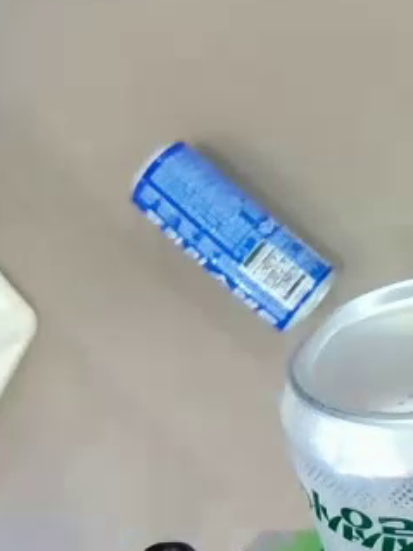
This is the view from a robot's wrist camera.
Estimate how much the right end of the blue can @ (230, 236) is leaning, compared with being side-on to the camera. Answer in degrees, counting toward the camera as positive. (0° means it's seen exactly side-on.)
13
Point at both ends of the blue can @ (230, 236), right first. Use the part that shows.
(313, 307) and (149, 162)
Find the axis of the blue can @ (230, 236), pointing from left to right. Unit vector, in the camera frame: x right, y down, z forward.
x=0.74, y=0.65, z=-0.21
